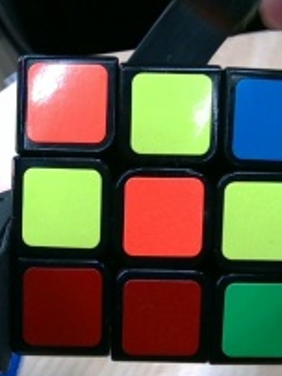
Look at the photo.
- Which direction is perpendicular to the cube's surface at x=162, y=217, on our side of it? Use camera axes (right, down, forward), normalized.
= [0.06, 0.03, -1.00]
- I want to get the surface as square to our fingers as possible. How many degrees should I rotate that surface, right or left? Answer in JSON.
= {"turn": "right", "degrees": 1}
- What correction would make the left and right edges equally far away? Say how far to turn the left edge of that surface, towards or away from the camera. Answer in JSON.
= {"turn": "away", "degrees": 7}
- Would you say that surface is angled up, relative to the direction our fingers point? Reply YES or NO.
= YES
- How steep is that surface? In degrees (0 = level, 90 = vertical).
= 59°.
